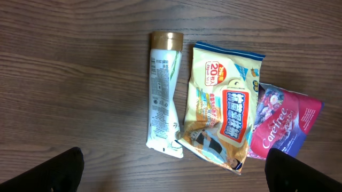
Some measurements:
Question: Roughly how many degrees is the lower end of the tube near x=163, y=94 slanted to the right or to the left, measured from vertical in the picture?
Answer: 2 deg left.

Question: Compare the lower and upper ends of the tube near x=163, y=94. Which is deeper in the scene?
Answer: Lower.

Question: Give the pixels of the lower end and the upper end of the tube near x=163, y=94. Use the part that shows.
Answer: x=161, y=157 and x=165, y=32

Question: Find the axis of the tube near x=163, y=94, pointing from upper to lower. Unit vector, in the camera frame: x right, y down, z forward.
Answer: (-0.04, 0.94, 0.35)

